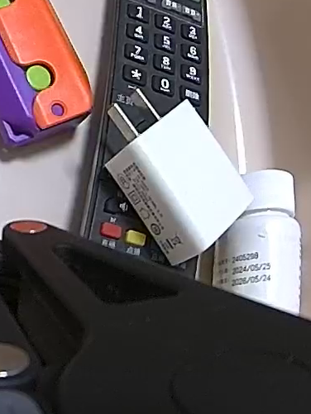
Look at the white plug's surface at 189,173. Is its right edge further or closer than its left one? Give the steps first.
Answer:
Normal (right, down, forward): (0.42, -0.19, -0.89)
Result: further
